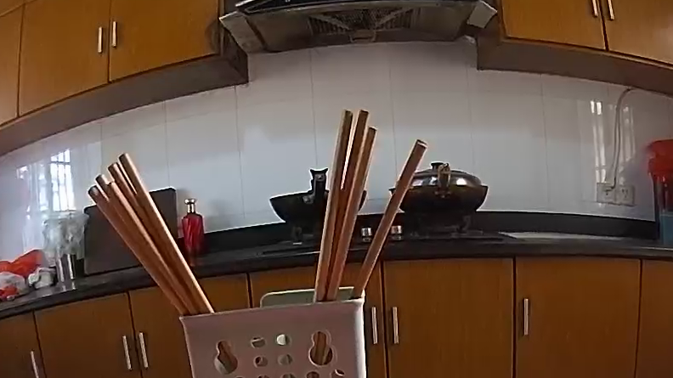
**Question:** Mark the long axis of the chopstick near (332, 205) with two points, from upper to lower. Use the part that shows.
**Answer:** (348, 110) and (319, 301)

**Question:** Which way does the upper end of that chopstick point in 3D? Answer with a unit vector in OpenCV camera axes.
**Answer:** (0.14, -0.98, -0.12)

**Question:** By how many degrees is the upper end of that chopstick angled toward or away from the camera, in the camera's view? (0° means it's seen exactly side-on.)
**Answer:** toward by 9°

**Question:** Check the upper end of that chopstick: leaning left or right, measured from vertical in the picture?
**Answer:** right

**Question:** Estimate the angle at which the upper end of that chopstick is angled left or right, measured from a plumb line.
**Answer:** right by 12°

